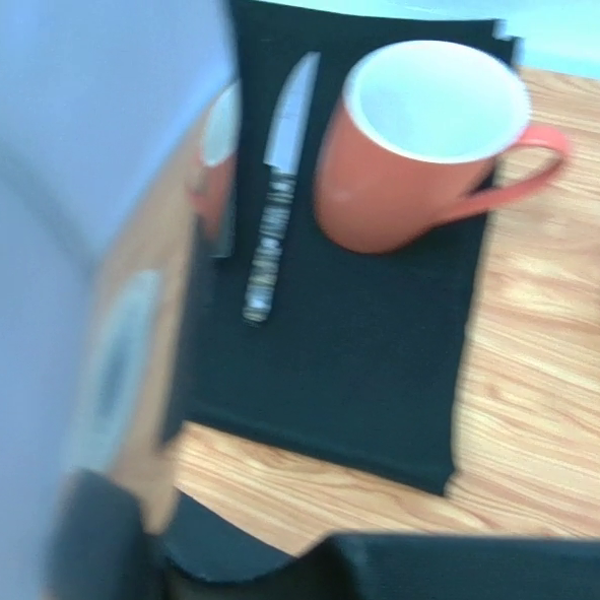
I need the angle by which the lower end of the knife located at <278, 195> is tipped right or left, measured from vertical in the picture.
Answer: Left by 10 deg.
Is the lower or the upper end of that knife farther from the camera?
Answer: Upper.
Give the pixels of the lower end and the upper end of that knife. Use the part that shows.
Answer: <256, 324> and <302, 51>
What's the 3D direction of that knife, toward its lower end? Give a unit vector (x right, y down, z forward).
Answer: (-0.10, 0.84, -0.54)
